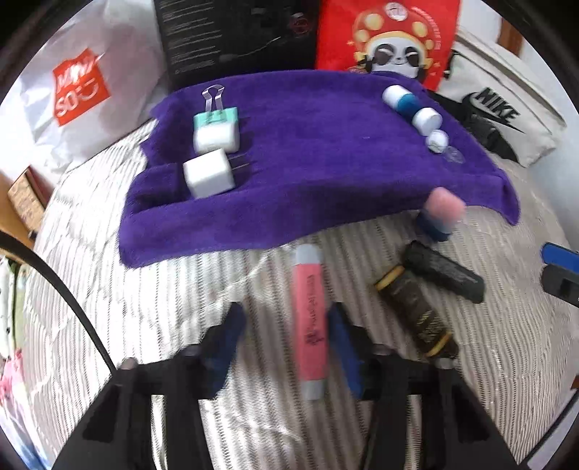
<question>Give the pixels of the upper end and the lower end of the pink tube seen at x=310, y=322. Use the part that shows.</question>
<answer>x=307, y=243 and x=312, y=400</answer>
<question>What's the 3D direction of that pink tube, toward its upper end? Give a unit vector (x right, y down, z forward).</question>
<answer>x=-0.03, y=-0.92, z=0.40</answer>
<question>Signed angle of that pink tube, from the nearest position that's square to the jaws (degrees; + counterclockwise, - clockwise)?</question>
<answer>2</answer>
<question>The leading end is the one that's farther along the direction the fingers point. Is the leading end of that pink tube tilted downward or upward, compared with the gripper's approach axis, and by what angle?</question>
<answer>Up by 55 deg.</answer>
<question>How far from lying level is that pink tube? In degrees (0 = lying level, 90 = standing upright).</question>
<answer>5 deg.</answer>
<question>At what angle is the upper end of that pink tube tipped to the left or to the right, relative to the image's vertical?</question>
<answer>Left by 2 deg.</answer>
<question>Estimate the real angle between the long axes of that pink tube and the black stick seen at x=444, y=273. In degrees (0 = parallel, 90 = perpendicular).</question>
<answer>61 deg.</answer>
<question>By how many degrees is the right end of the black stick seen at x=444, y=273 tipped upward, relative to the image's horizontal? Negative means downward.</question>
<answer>-29</answer>
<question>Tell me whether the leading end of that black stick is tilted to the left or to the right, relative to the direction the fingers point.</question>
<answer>Left.</answer>
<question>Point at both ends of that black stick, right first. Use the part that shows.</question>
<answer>x=485, y=297 and x=402, y=250</answer>
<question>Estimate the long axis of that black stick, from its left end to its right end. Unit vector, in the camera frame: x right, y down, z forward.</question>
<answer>x=0.89, y=0.40, z=-0.21</answer>
